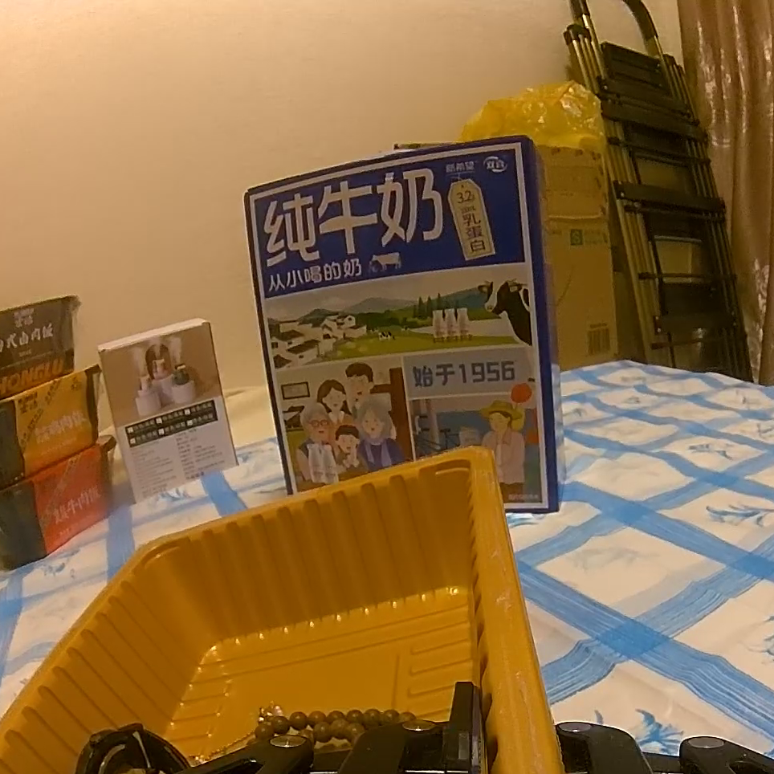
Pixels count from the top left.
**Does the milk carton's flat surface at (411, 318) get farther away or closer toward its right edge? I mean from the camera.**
Closer

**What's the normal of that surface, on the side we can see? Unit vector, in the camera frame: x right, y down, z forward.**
(-0.34, 0.18, -0.92)

